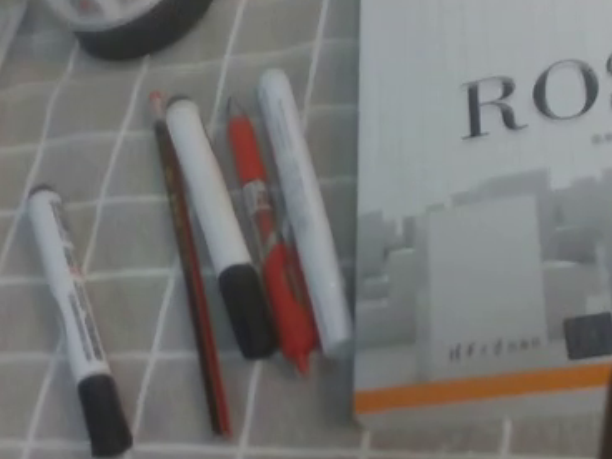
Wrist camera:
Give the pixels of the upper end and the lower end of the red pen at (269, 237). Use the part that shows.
(230, 100) and (308, 372)
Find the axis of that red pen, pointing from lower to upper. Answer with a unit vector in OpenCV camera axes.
(-0.24, -0.75, 0.61)
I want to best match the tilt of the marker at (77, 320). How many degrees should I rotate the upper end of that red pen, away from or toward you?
turn it 3° away from me
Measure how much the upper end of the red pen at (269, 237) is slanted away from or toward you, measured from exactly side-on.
39° away from me
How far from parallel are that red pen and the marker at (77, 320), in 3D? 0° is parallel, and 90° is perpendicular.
9°
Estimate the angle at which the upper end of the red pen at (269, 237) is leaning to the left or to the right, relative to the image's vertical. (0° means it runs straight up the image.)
16° to the left
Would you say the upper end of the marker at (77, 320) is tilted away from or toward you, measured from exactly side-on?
away from me
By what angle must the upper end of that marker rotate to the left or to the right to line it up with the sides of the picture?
turn it 17° to the right
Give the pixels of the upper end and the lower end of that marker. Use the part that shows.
(37, 186) and (117, 455)
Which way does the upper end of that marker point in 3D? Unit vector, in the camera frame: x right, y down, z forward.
(-0.36, -0.67, 0.65)
